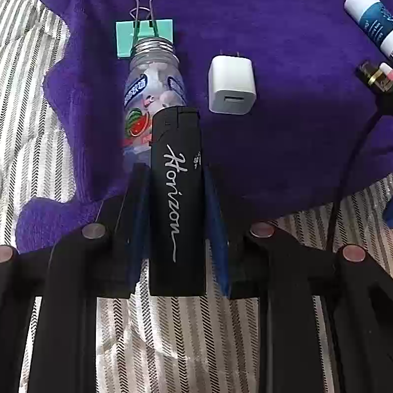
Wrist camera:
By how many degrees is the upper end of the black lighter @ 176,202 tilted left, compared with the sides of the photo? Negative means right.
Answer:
1
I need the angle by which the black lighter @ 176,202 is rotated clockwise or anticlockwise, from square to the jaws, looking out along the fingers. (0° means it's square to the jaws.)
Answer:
anticlockwise by 1 deg
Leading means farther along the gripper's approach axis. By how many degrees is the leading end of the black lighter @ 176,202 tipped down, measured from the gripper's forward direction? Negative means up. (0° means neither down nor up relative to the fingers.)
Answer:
-47
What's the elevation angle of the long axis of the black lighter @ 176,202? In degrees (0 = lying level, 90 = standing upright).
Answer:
7 deg
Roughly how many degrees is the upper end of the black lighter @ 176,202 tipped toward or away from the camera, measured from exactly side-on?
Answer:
away by 8 deg
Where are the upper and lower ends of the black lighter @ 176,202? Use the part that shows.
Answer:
175,106 and 178,296
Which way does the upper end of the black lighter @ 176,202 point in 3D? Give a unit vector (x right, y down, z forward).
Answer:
(-0.03, -0.99, 0.14)
